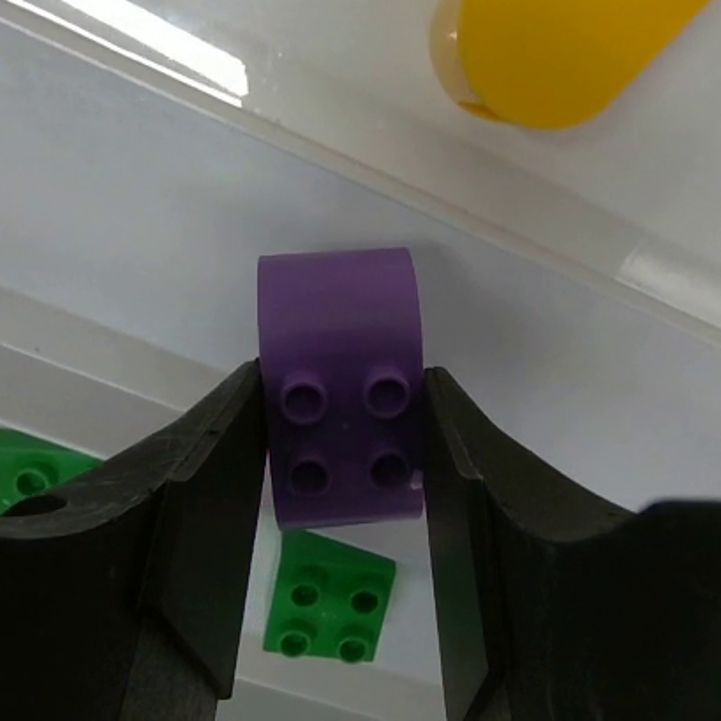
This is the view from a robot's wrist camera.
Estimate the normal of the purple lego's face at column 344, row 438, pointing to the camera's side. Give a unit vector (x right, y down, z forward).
(0.06, 0.29, -0.96)
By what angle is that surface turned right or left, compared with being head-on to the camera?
Right by 3°
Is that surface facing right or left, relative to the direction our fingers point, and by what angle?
Right by 6°
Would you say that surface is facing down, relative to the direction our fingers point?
No
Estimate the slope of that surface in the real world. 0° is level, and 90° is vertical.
5°
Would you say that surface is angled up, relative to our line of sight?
No
